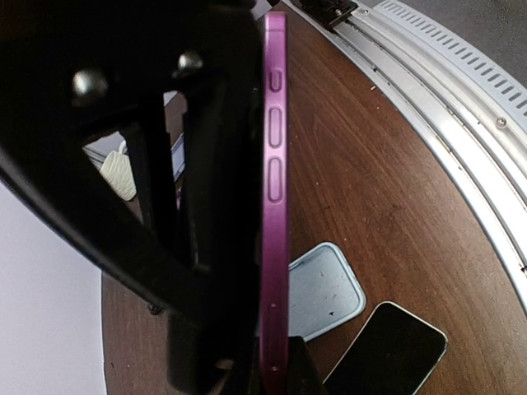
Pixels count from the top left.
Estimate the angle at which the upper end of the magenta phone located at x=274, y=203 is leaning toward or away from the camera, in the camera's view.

2° away

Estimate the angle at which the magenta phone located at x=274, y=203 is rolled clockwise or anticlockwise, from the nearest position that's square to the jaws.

0°

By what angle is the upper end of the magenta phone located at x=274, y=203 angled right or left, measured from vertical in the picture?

0°

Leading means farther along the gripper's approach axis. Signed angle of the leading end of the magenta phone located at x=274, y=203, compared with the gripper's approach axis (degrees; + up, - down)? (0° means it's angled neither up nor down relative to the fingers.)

65

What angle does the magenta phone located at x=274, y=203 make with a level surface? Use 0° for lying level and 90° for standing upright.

18°

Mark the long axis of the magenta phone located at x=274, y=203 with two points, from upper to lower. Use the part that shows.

x=275, y=11 and x=272, y=394

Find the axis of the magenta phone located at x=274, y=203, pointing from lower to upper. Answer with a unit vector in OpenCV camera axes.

x=0.01, y=-1.00, z=0.04

